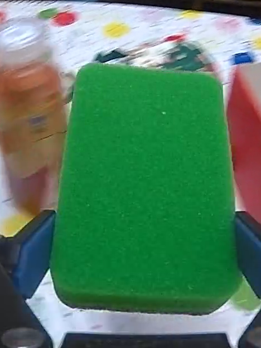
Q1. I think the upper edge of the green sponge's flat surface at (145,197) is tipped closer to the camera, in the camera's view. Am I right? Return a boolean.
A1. False

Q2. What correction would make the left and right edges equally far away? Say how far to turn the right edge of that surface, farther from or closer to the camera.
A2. Turn it 5 degrees closer to the camera

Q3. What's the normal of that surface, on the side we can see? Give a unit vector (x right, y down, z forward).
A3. [0.05, -0.48, -0.88]

